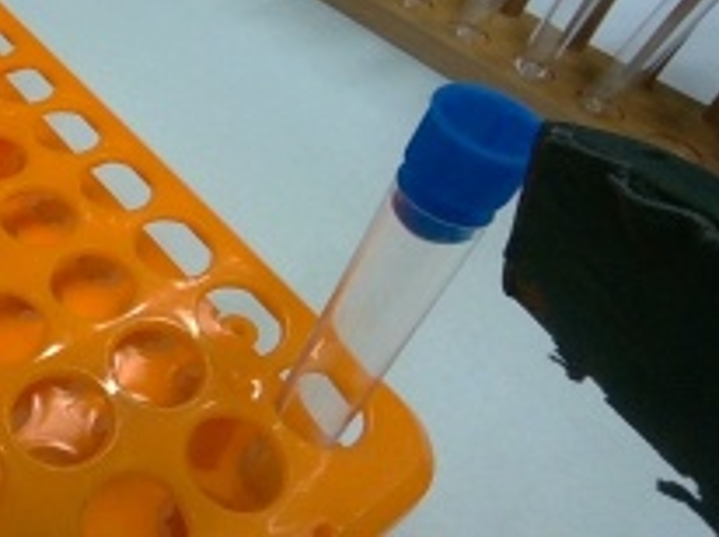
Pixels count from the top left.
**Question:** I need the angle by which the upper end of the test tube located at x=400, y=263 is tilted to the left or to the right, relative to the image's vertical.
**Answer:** 30° right

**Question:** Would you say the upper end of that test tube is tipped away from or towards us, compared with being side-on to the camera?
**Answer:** Towards

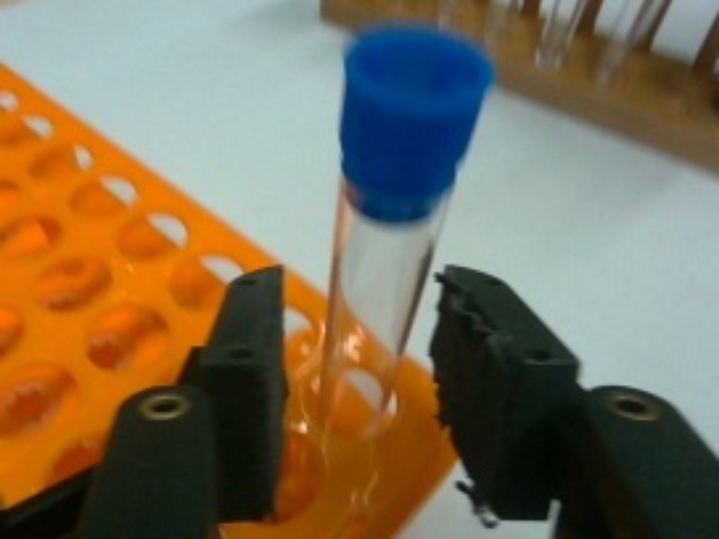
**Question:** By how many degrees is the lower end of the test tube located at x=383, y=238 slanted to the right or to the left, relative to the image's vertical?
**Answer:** 11° left

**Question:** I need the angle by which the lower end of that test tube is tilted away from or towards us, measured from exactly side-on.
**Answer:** 50° away

